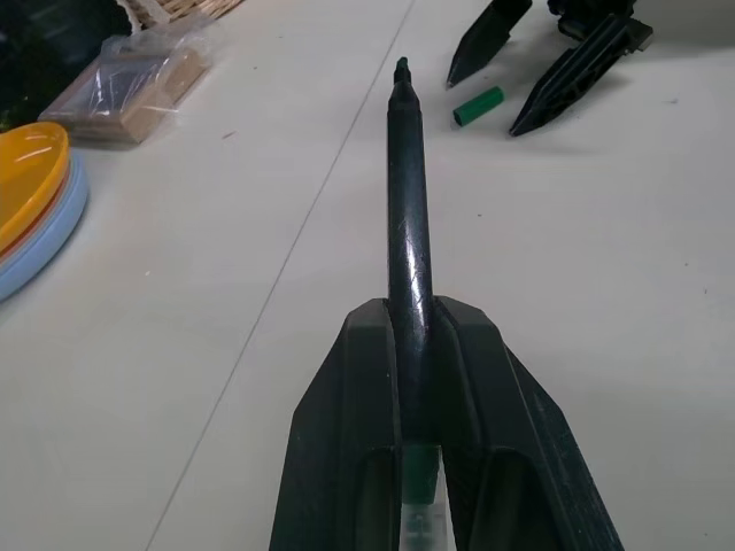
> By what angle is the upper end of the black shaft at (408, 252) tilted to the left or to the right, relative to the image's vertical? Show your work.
Ends: upper (400, 59); lower (415, 439)
Result: to the left by 2°
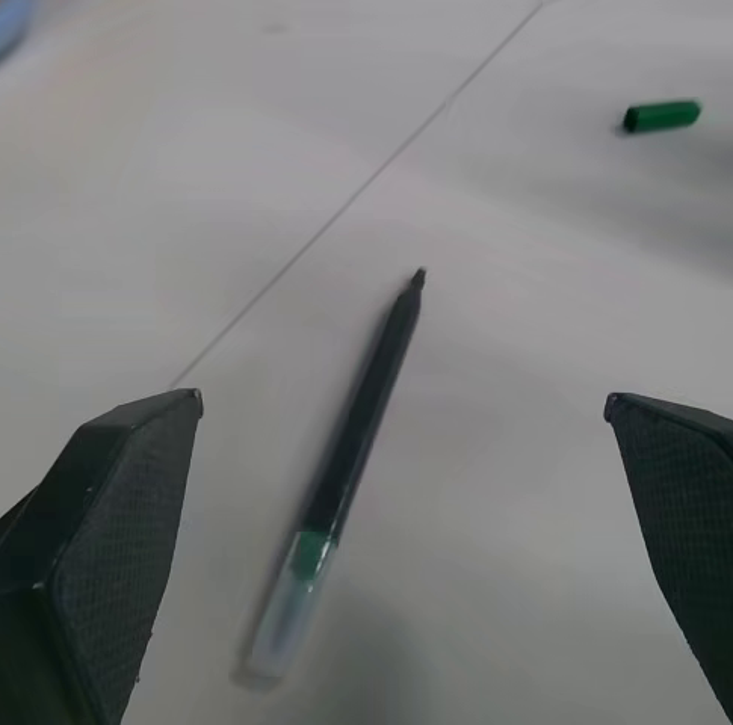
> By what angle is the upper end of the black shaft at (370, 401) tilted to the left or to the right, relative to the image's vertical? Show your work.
Ends: upper (424, 269); lower (316, 535)
Result: to the right by 22°
